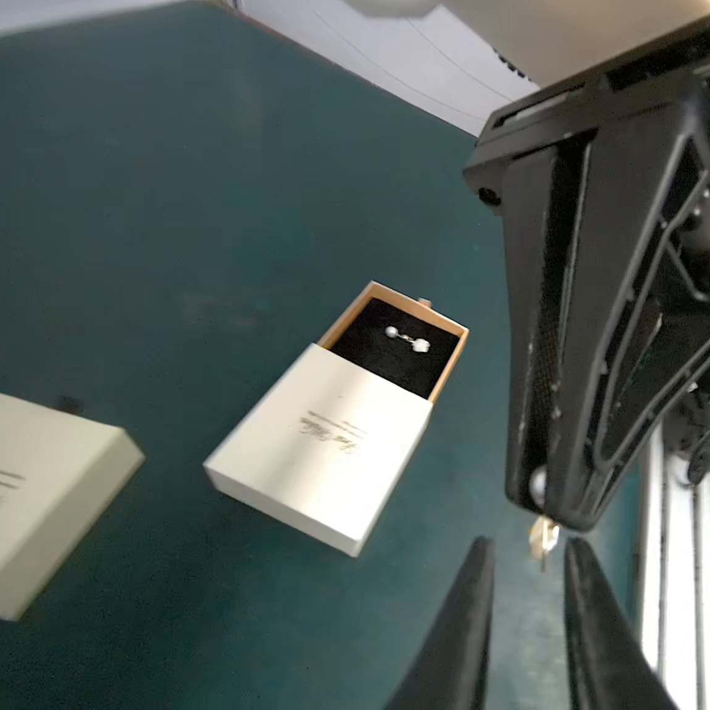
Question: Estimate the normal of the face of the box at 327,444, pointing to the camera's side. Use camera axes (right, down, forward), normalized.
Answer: x=0.02, y=-0.57, z=-0.82

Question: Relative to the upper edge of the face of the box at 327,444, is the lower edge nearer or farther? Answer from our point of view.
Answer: nearer

